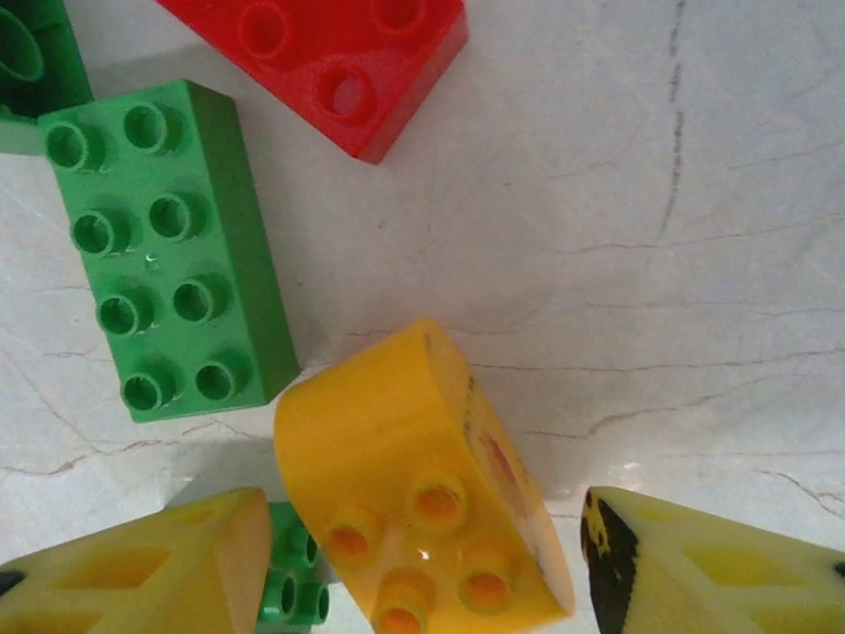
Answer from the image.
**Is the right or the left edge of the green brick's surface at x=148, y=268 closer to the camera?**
Right

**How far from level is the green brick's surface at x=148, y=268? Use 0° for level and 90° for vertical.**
0°

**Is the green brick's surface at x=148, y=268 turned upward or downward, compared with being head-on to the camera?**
Down

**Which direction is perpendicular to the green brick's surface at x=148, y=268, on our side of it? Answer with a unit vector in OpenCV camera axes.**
x=-0.11, y=0.22, z=-0.97

